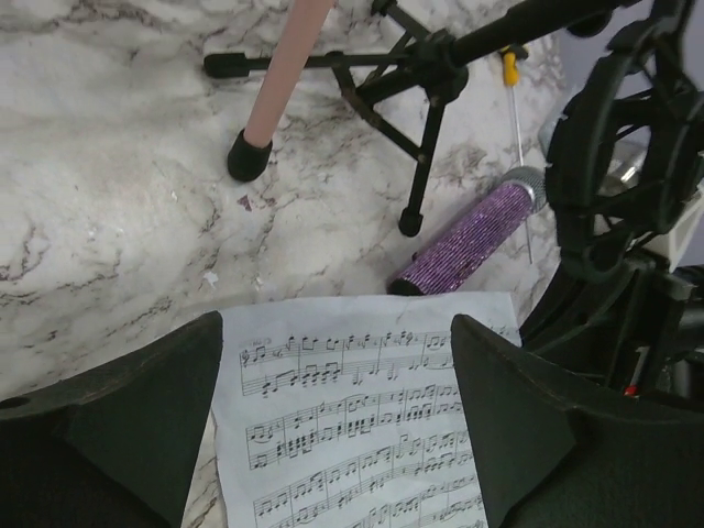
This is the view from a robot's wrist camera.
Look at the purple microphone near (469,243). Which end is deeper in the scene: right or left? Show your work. Ends: right (544,174); left (400,306)
Axis, left to right (right, down, forward): [0.63, -0.45, 0.64]
Result: right
